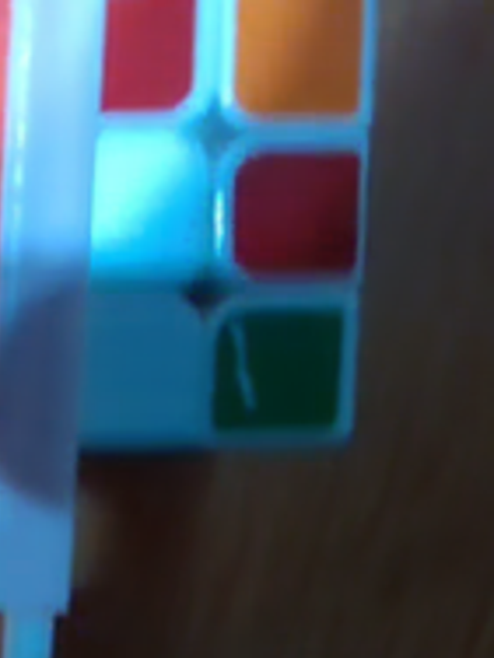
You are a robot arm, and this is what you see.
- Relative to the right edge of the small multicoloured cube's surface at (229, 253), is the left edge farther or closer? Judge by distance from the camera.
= Closer.
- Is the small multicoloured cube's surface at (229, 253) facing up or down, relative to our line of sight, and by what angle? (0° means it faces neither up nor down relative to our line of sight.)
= 3 degrees up.
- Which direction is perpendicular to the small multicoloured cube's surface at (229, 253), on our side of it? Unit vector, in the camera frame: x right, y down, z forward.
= x=0.29, y=0.00, z=-0.96
